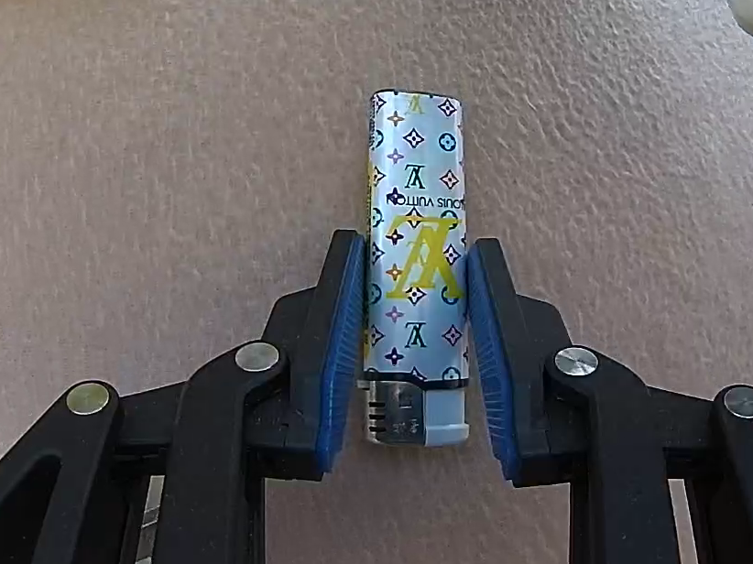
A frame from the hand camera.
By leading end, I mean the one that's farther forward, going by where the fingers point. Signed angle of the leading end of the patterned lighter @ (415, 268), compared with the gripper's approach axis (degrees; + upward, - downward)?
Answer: 47
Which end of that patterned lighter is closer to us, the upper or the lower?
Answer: lower
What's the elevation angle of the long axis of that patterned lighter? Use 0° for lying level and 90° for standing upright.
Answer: 4 deg
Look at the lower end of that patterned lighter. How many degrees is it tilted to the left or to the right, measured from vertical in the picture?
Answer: 2 deg left
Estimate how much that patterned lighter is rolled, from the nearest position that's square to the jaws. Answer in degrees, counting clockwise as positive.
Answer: 2
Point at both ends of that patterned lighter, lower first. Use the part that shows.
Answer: (410, 445) and (421, 90)
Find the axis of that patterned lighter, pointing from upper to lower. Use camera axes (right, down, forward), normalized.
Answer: x=-0.05, y=0.99, z=-0.15
